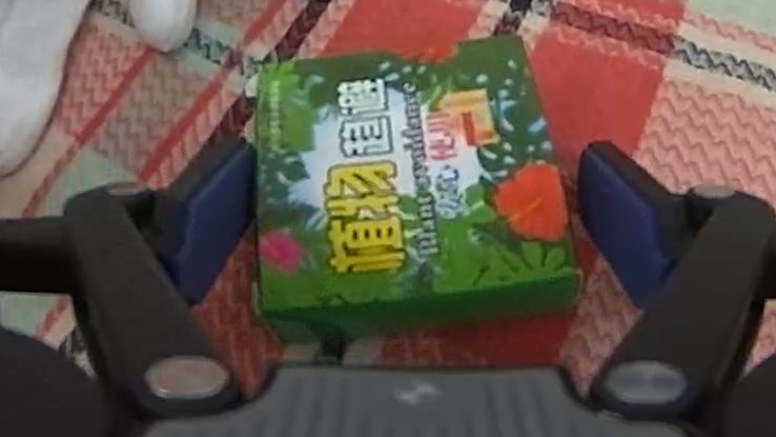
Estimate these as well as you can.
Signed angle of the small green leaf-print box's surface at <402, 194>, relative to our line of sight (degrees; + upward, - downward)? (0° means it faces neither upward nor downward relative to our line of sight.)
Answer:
28
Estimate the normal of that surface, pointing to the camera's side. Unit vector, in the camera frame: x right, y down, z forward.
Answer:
x=-0.08, y=-0.44, z=-0.89
